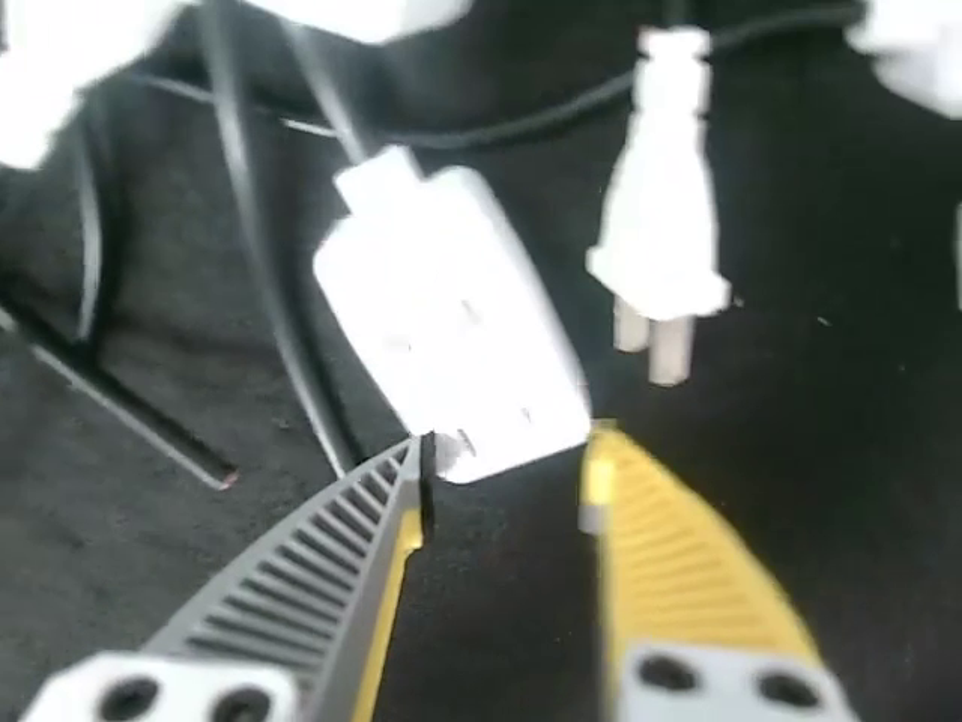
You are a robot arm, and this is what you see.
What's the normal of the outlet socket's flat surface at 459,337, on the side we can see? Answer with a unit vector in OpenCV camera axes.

(-0.04, 0.43, -0.90)

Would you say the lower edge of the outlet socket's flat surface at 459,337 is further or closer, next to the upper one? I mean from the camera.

Further.

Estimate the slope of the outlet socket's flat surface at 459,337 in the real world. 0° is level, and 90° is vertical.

4°.

